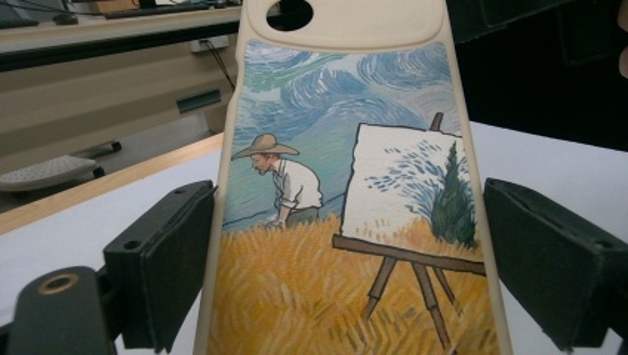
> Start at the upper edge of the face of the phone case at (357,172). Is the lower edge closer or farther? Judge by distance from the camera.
Closer.
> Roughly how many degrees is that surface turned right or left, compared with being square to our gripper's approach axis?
Left by 2 degrees.
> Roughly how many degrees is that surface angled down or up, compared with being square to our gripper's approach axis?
Up by 39 degrees.
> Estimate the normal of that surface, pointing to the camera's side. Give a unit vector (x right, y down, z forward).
(-0.02, -0.37, -0.93)
